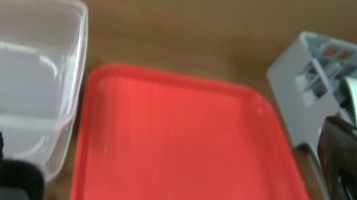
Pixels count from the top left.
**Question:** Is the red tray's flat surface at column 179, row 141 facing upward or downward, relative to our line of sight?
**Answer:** Up.

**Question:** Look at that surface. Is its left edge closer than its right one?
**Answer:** Yes.

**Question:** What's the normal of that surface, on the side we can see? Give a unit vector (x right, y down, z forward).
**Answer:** (0.36, -0.58, -0.73)

